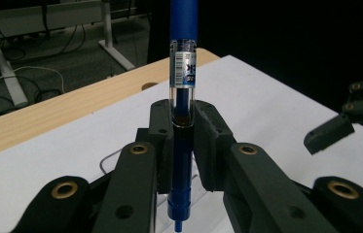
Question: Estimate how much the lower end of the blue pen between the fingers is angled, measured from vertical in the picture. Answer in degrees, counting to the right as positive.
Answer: -1

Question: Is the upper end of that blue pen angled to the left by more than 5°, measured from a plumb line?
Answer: yes

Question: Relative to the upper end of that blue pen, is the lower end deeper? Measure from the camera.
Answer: yes

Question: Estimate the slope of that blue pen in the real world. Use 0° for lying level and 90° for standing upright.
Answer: 58°

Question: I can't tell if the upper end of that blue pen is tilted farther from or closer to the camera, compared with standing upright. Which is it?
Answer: farther from the camera

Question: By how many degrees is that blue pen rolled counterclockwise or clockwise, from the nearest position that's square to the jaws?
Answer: 0°

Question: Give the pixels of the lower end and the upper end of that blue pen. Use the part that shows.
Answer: (180,231) and (184,0)

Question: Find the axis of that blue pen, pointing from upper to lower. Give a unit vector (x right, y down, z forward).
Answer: (-0.01, 0.97, 0.25)

